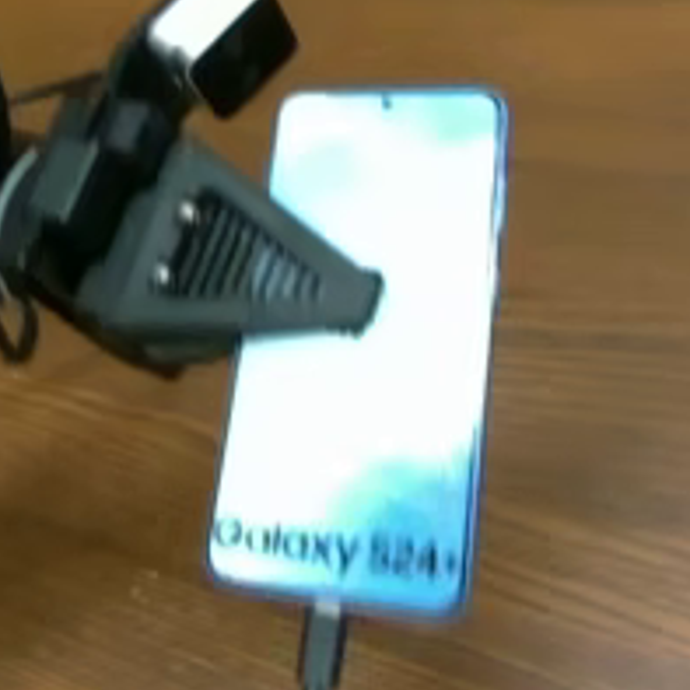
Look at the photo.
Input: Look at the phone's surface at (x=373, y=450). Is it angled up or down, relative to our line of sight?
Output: up
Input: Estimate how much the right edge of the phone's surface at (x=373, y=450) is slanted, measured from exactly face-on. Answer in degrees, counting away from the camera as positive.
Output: -16
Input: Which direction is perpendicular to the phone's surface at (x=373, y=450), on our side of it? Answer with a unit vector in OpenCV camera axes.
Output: x=-0.29, y=-0.26, z=-0.92
